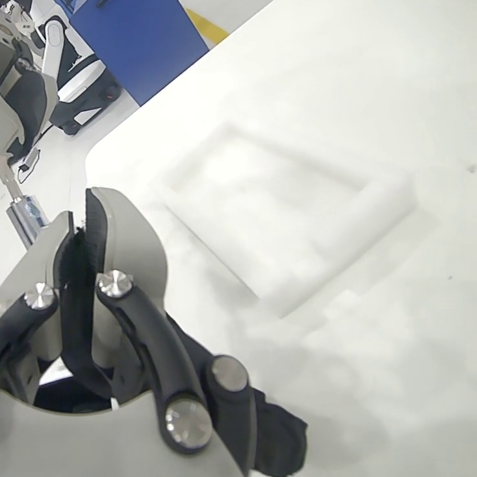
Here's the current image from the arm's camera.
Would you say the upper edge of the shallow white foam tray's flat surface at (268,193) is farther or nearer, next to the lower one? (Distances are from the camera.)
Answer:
farther
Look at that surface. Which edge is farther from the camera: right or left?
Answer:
left
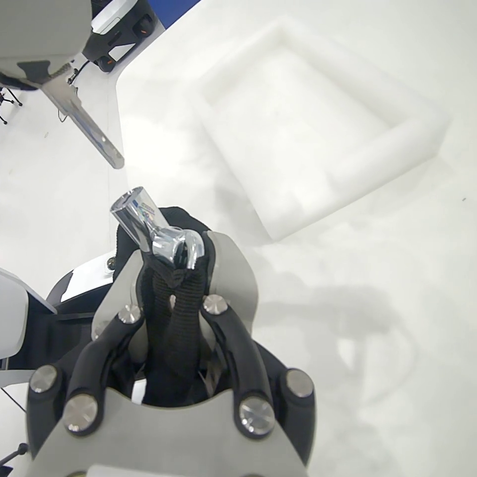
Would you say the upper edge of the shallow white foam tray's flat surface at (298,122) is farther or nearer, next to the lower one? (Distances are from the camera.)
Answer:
farther
